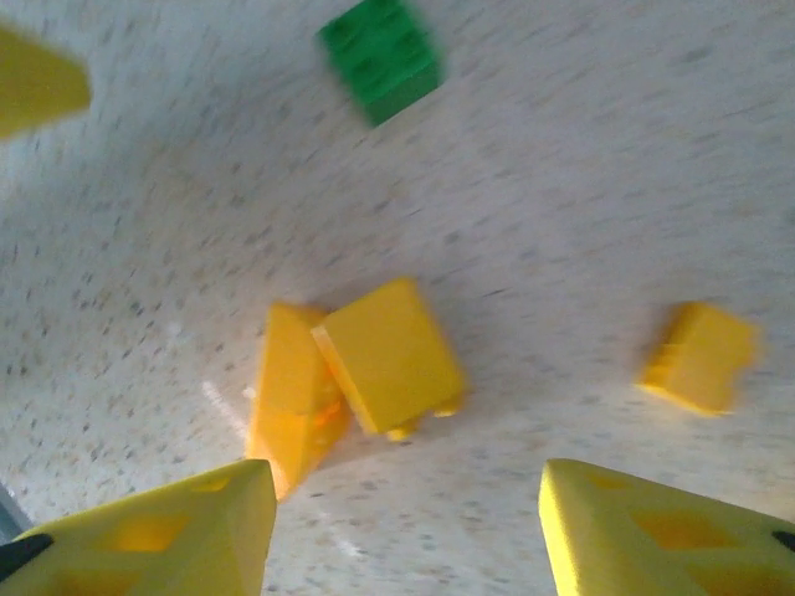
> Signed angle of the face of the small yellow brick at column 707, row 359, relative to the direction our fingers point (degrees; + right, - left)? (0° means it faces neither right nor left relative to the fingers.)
-8
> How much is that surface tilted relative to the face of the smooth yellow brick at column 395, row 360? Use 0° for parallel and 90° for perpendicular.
2 deg
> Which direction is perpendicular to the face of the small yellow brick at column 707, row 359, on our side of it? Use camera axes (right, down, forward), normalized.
[-0.13, -0.07, -0.99]
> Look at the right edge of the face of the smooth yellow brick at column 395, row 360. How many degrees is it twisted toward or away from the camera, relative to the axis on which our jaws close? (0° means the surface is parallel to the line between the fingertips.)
toward by 6 deg
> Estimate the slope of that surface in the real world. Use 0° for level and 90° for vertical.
0 deg
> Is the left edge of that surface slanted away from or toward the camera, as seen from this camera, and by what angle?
away by 7 deg
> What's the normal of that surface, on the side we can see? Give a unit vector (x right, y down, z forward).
[-0.12, -0.04, -0.99]
